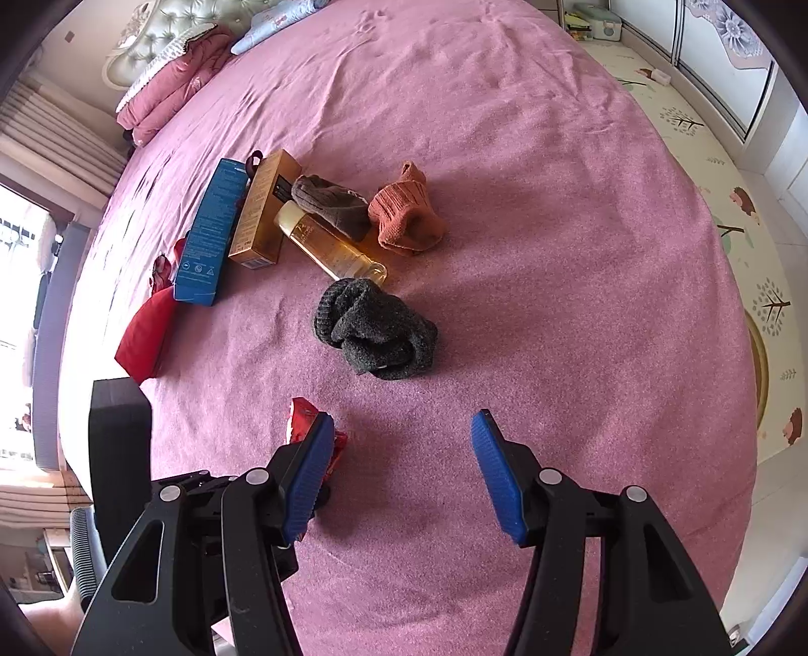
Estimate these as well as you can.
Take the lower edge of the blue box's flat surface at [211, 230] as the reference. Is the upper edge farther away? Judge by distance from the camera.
Yes
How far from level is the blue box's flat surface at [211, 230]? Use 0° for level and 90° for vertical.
59°
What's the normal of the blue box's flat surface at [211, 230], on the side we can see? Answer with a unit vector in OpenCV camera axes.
x=0.64, y=-0.24, z=-0.73
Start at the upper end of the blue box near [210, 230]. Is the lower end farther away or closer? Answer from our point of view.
Closer
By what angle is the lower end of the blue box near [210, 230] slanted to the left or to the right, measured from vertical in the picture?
17° to the left
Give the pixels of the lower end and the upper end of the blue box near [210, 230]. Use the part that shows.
[193, 303] and [236, 160]
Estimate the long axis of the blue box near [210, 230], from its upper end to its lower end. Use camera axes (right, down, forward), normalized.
x=0.03, y=0.96, z=-0.29
